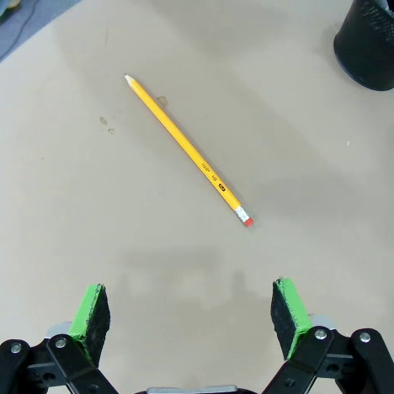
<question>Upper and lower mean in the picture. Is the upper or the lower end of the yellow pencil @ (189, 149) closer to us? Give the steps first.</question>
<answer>Ends: lower (251, 225); upper (126, 75)
Axis, upper to lower (right, down, forward): (0.61, 0.78, -0.17)
Result: lower</answer>
